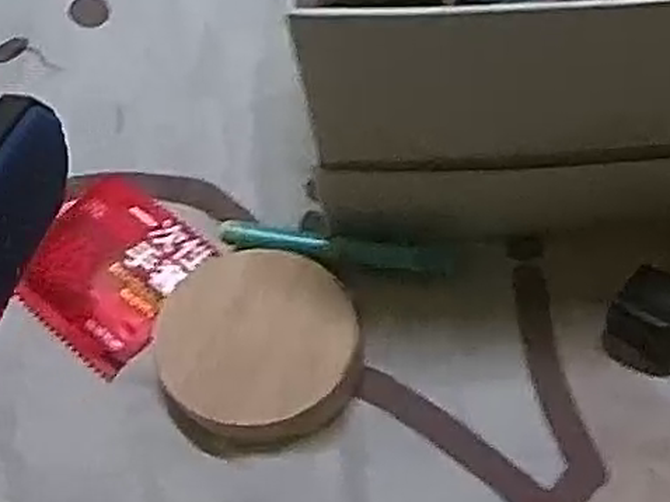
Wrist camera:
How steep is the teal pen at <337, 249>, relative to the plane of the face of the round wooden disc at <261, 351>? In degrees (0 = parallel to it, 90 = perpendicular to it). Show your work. Ends: right <456, 264>; left <218, 229>
Axis, left to right (right, down, forward): [0.99, 0.14, -0.05]
Other normal: [-0.14, -0.51, -0.85]
Result: 10 degrees
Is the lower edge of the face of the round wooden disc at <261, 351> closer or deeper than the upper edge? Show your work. Normal (right, down, forward): [-0.14, -0.51, -0.85]
Result: Closer
